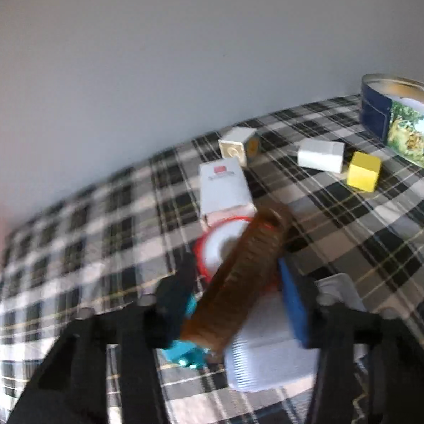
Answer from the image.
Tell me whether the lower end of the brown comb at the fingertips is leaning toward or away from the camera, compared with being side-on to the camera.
toward the camera
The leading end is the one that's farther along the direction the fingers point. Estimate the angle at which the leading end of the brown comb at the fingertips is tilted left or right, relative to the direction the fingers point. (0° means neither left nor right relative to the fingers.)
32 degrees right
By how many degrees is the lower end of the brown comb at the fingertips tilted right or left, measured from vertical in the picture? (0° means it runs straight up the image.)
30 degrees left
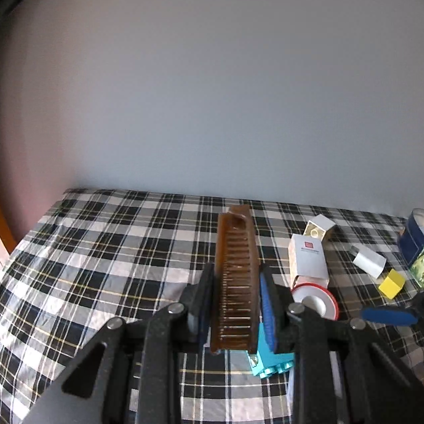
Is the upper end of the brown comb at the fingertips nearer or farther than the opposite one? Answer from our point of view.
farther
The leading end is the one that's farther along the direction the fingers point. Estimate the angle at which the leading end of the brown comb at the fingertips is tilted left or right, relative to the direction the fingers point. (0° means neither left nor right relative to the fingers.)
1 degree right
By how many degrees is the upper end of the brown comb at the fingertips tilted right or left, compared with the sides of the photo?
0 degrees
